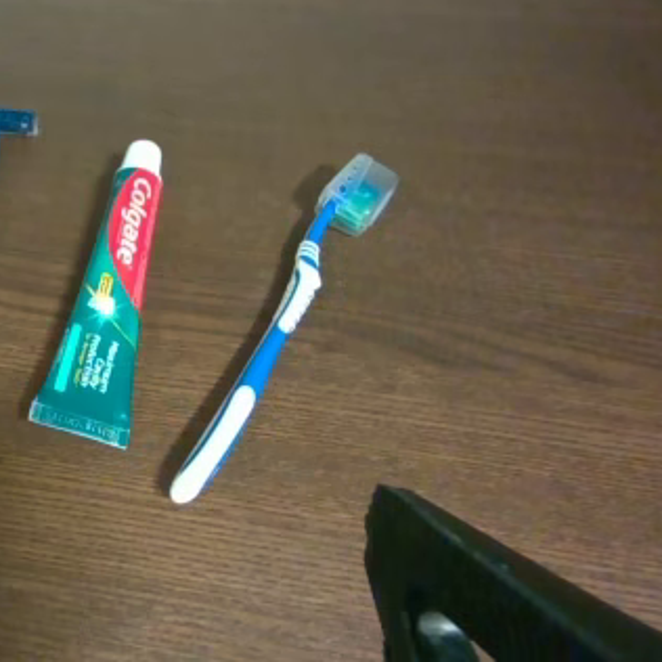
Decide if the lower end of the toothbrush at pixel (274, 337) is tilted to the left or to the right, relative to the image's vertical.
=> Left
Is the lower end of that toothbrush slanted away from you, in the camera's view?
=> No
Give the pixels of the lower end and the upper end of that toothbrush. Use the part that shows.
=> (185, 508) and (367, 156)
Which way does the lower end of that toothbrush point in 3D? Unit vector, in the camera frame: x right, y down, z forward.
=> [-0.29, 0.68, -0.67]
